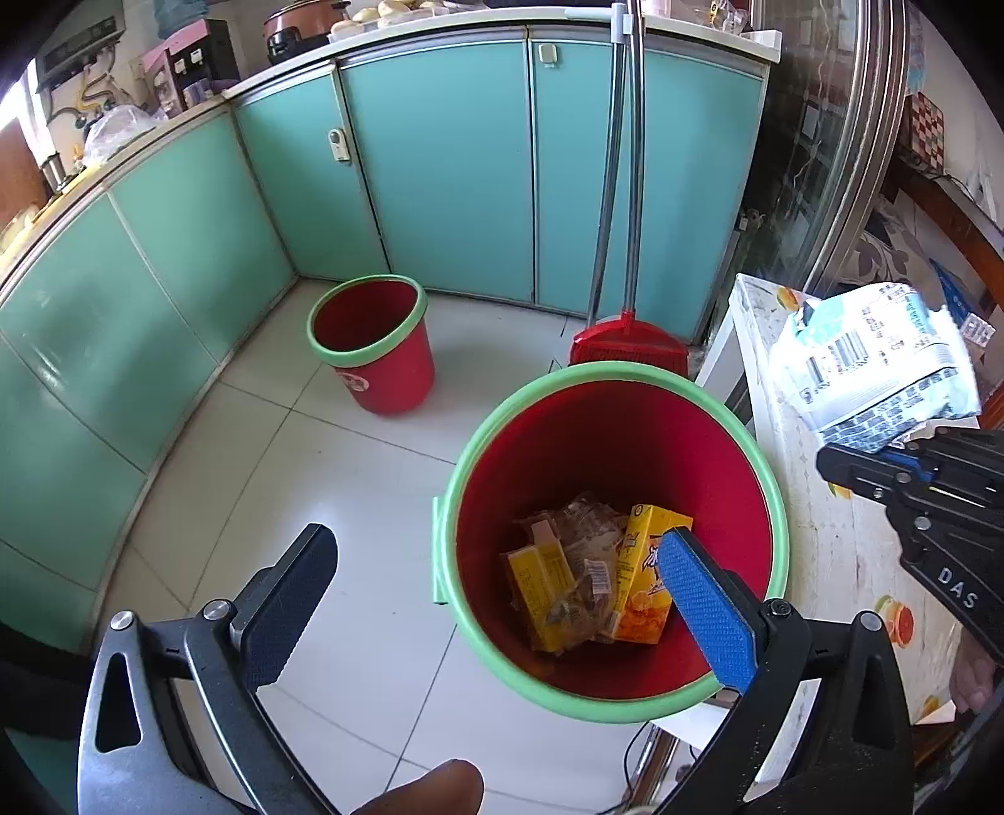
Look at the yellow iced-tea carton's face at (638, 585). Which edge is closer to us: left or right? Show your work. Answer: Normal (right, down, forward): x=0.22, y=-0.24, z=-0.95
Result: Left.
